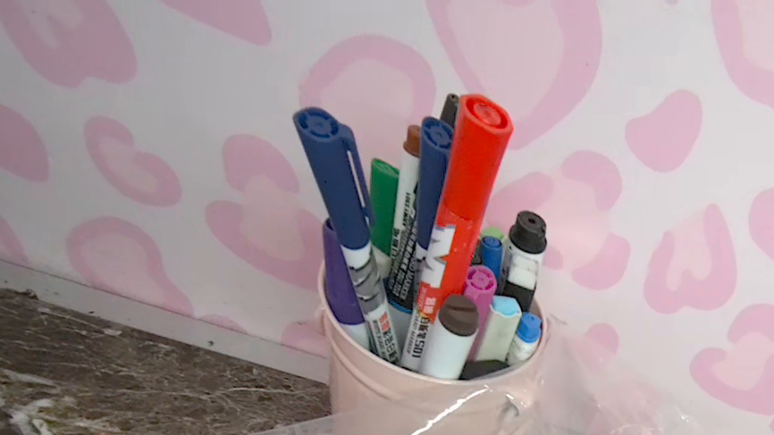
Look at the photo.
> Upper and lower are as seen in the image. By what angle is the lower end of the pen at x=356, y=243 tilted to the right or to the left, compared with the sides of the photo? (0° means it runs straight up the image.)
To the right by 15 degrees
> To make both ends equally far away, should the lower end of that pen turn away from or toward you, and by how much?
Turn it toward me by 45 degrees
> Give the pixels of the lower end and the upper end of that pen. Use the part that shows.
x=388, y=360 and x=319, y=107
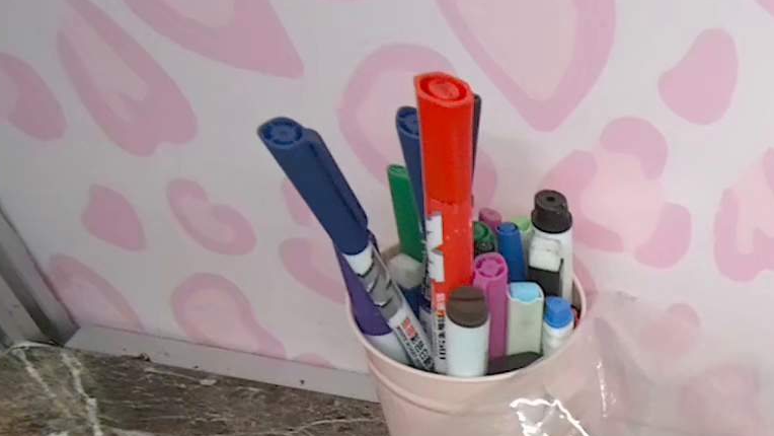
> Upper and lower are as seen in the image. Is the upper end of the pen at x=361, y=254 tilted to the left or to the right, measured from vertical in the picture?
To the left
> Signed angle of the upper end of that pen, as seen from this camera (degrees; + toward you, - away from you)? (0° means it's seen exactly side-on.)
40
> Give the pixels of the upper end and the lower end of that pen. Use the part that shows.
x=278, y=117 and x=431, y=369
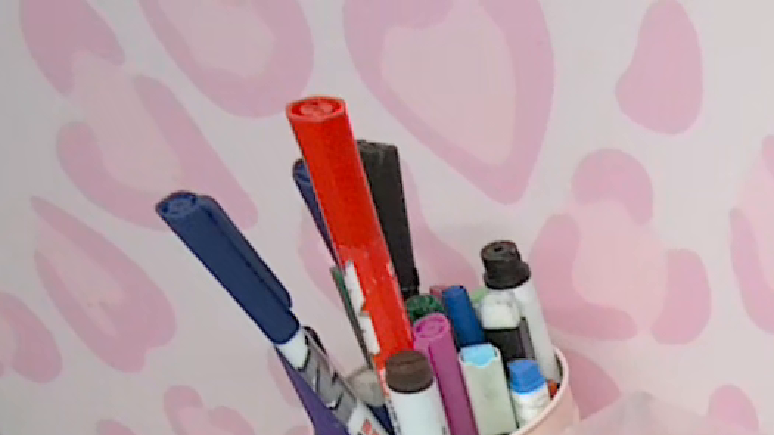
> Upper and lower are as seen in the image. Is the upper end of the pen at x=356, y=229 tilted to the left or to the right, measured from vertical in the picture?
To the left
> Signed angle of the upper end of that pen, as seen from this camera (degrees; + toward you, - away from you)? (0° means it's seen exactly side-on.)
17
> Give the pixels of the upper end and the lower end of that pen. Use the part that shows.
x=308, y=97 and x=400, y=347
